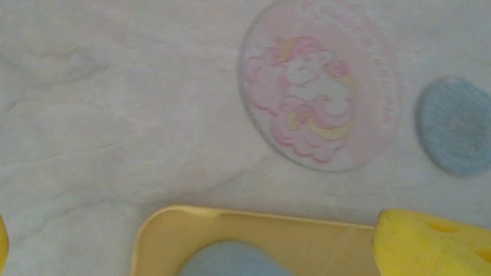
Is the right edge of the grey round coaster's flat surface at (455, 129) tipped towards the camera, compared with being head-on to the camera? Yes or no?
No
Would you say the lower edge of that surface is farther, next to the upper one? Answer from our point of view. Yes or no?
No
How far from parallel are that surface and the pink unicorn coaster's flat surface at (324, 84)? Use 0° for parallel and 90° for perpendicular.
1 deg
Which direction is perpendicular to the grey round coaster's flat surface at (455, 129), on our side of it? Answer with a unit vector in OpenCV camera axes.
(0.36, -0.08, -0.93)
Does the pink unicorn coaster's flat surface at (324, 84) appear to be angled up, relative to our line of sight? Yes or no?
Yes
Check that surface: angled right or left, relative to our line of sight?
Right
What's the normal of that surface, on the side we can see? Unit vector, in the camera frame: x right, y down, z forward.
(0.37, -0.07, -0.93)
